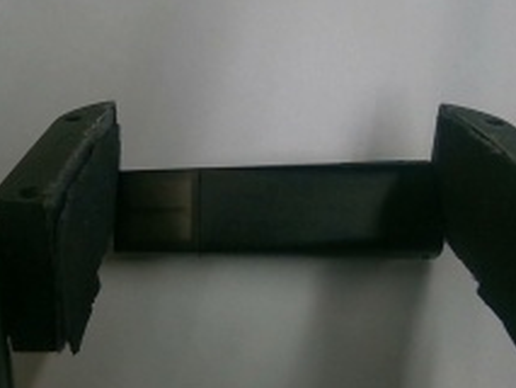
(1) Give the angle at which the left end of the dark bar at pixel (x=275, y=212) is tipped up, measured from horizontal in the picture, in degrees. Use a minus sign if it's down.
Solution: 0
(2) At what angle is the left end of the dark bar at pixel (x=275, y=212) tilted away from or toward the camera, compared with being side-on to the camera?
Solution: Toward the camera by 3 degrees
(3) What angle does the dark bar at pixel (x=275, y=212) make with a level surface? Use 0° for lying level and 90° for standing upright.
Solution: 3 degrees
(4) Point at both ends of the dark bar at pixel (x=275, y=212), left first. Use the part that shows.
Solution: (x=117, y=212) and (x=441, y=212)
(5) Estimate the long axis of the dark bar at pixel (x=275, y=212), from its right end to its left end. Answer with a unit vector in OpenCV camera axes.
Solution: (-1.00, 0.01, -0.01)
